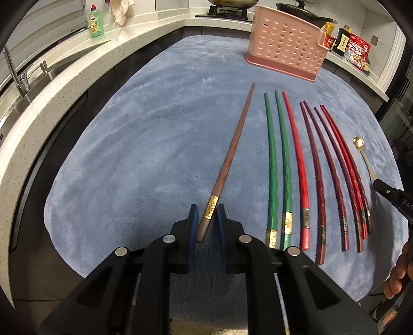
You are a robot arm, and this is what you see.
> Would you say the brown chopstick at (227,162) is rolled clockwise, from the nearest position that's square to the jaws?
Yes.
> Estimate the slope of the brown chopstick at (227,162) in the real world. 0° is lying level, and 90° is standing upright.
0°.
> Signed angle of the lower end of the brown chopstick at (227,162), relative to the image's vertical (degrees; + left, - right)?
20
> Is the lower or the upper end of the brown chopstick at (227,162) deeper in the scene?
Upper.
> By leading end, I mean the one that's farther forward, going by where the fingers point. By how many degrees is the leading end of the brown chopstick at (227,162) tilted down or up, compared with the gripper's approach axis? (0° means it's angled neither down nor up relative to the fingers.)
43° up.
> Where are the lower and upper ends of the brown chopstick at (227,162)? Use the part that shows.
(197,241) and (254,82)
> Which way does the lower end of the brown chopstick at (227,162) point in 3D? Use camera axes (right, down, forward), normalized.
x=-0.35, y=0.80, z=-0.49
